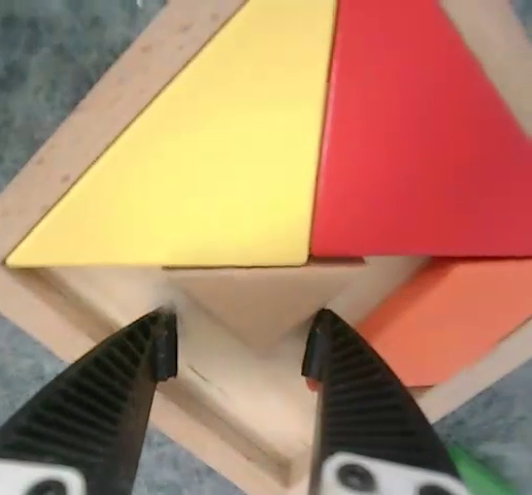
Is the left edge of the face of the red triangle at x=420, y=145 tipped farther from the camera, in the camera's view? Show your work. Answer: Normal (right, down, forward): (0.12, 0.40, -0.91)
Result: no
